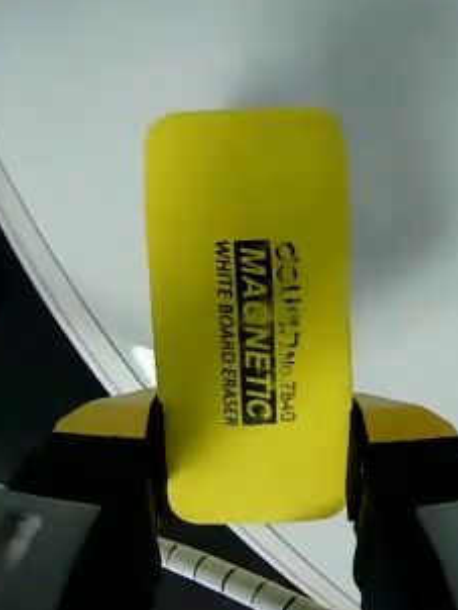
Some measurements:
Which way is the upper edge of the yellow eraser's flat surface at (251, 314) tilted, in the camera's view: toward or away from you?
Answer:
toward
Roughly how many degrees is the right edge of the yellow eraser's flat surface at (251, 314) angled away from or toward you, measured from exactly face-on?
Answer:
1 degree toward
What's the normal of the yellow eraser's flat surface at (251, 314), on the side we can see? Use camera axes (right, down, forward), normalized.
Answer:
(-0.06, 0.12, -0.99)
